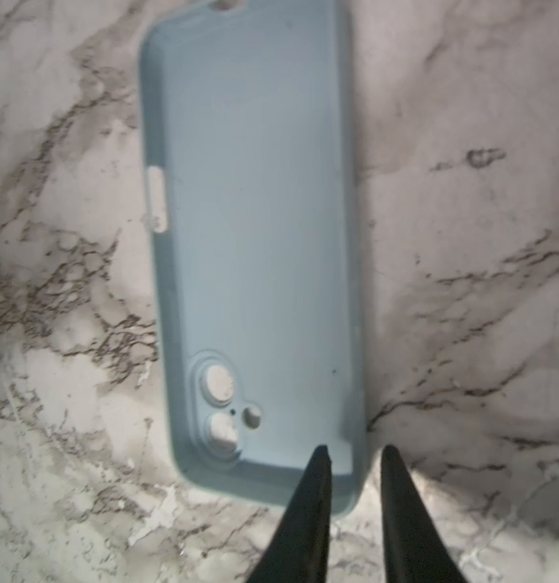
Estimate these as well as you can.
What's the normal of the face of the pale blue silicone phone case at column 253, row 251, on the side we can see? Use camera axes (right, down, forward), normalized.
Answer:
[-0.55, 0.14, -0.82]
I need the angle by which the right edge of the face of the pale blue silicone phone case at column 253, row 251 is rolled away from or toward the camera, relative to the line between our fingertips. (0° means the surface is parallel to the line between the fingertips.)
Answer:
toward the camera by 21°
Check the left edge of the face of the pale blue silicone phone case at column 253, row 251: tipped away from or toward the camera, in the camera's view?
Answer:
away from the camera
